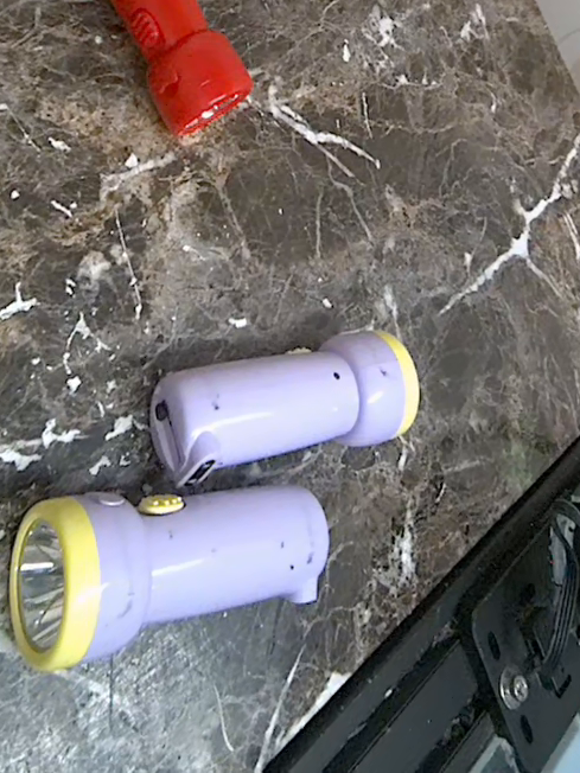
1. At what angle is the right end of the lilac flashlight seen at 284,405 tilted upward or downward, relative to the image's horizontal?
upward by 13°
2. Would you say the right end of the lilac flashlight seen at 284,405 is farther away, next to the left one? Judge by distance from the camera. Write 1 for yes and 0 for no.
1
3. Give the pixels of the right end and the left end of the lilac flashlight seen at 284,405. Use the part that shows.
416,375 and 150,436
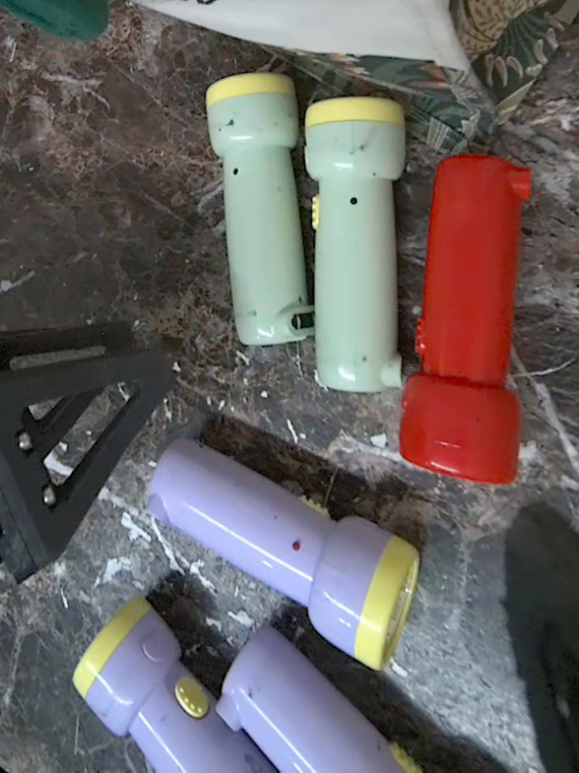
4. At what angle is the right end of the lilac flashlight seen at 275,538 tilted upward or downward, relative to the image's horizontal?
downward by 31°
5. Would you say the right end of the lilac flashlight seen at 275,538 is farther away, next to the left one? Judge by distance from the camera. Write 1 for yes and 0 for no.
0
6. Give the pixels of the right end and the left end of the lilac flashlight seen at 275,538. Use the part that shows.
408,616 and 156,467
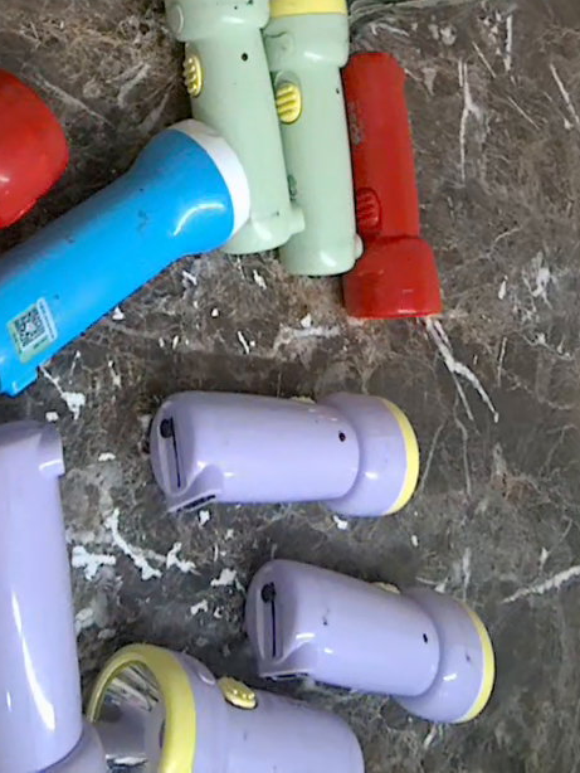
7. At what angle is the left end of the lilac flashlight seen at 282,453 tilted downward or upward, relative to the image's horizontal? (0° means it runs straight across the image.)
upward by 3°
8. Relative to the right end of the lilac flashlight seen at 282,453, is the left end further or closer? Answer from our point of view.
closer
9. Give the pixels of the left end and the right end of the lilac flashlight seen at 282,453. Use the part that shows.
149,447 and 419,459
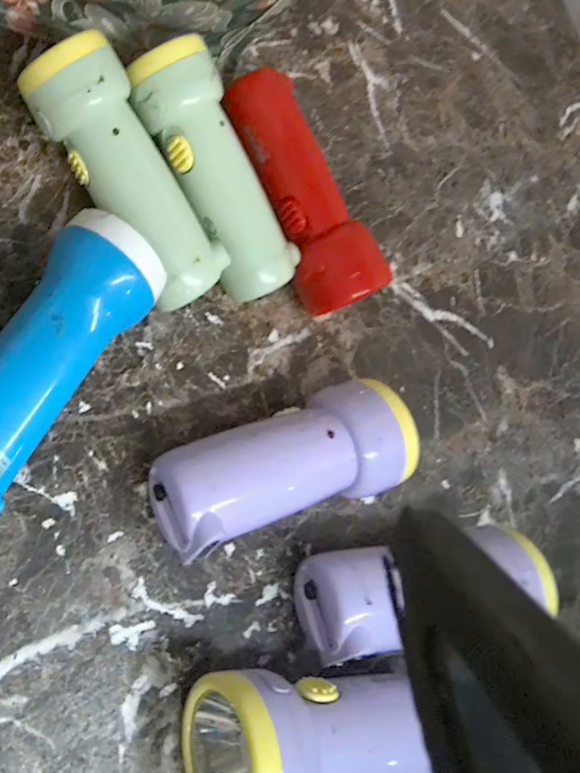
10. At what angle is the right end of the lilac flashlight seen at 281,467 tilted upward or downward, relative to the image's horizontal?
upward by 21°
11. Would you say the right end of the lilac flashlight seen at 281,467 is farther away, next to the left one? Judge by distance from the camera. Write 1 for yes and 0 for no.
1
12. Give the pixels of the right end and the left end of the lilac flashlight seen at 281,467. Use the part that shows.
411,415 and 154,516
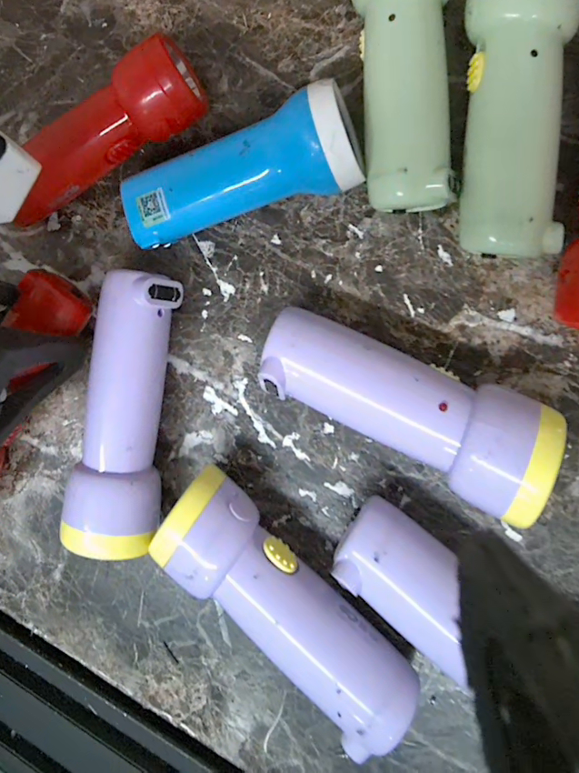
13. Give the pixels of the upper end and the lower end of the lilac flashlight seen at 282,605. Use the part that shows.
180,497 and 404,733
